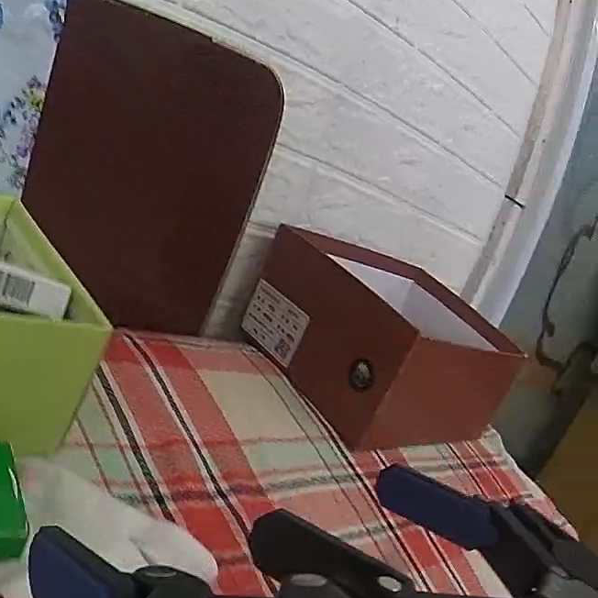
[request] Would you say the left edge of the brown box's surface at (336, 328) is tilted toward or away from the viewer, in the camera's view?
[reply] Away from the viewer.
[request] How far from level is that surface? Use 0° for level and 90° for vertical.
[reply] 90°.
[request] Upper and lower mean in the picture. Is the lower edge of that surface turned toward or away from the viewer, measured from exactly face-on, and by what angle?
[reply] Toward the viewer by 4°.
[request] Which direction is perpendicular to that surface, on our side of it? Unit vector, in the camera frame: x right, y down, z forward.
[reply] (-0.62, -0.08, -0.78)
